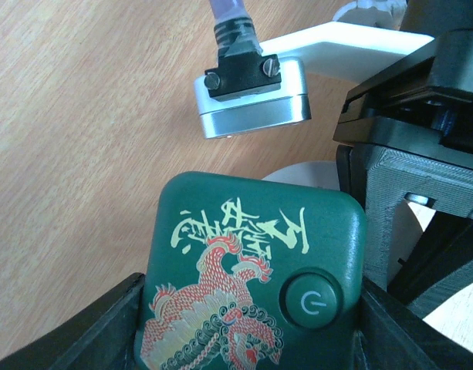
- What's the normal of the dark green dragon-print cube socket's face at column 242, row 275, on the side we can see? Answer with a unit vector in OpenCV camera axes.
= [-0.11, -0.16, -0.98]
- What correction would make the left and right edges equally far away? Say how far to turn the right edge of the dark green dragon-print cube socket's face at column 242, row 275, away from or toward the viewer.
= turn it 5° away from the viewer
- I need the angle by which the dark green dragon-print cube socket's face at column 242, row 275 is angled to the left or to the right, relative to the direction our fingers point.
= 5° to the left
